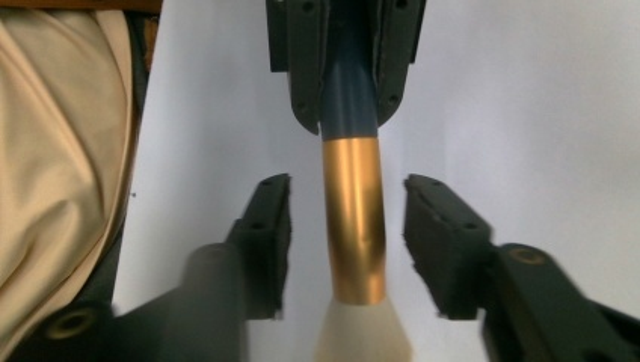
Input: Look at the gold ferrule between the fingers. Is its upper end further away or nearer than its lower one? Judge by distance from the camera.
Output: Nearer
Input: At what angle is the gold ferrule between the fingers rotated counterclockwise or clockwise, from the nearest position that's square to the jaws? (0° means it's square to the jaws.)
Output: 6° counterclockwise
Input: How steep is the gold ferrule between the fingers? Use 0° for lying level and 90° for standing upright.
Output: 11°
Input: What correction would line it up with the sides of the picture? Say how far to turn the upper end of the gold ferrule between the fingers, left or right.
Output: Turn it 5° right
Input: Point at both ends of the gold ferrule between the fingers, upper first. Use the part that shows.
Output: (348, 138) and (362, 304)
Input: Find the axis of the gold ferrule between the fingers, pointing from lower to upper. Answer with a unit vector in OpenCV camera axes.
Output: [-0.09, -0.99, -0.08]
